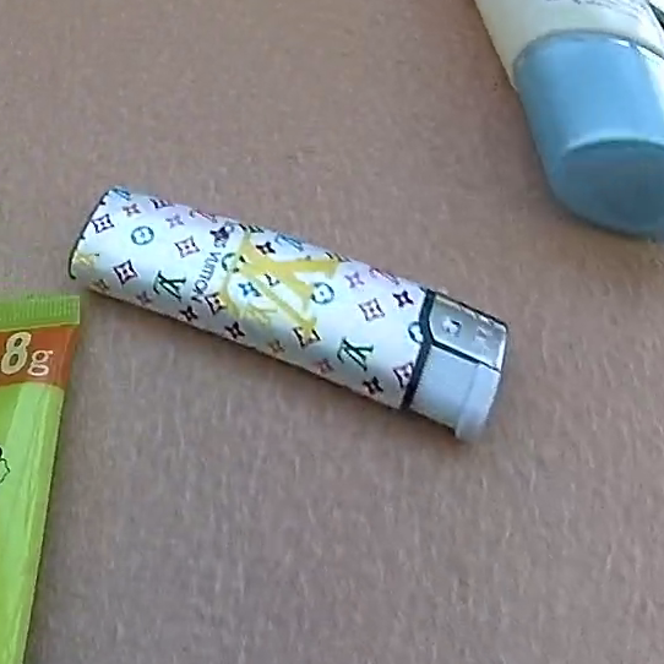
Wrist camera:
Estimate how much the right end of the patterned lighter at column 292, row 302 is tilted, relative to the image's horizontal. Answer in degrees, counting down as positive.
21
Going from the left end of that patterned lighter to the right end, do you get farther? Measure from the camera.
no
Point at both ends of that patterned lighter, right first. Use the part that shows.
column 499, row 393 and column 76, row 231
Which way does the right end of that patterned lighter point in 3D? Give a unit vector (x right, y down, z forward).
[0.93, 0.34, -0.16]
